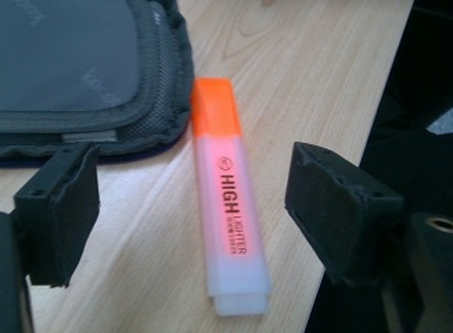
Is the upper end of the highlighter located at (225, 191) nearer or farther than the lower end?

Farther.

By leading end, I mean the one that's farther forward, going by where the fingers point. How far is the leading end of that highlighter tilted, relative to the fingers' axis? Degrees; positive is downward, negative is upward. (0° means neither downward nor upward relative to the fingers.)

-47

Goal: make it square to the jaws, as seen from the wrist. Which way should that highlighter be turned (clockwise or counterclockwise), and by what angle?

Turn it 5 degrees CW.

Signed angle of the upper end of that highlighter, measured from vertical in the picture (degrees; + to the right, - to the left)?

-8

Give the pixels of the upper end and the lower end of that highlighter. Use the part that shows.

(208, 76) and (243, 314)

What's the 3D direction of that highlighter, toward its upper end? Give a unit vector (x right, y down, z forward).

x=-0.14, y=-0.90, z=0.41

